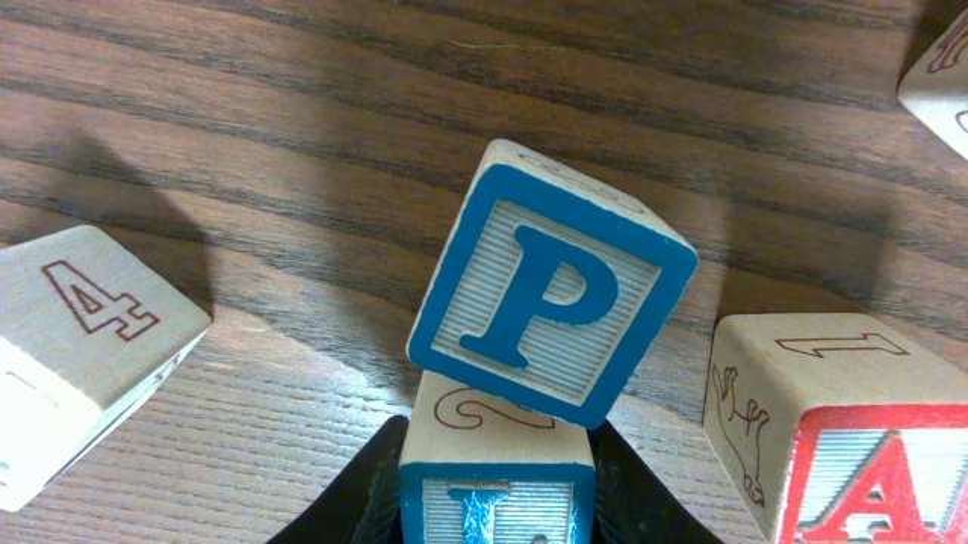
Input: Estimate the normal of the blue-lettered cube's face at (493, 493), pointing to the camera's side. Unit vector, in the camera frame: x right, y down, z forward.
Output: x=0.00, y=0.21, z=-0.98
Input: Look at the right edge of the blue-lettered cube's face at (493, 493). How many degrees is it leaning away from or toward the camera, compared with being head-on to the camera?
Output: away from the camera by 1°
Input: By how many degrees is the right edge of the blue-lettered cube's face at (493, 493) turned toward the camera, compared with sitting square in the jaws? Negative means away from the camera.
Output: -1
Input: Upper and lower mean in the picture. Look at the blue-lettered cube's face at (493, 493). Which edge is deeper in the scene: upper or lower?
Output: the lower edge
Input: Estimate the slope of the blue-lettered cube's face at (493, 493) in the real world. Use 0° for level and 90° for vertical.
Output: 9°
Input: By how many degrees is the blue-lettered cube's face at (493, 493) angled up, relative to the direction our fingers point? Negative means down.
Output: 14
